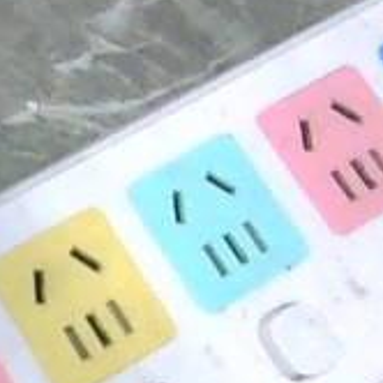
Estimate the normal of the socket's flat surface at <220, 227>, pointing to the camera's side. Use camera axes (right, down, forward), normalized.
x=0.60, y=-0.28, z=-0.75
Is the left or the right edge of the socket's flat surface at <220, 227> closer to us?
left
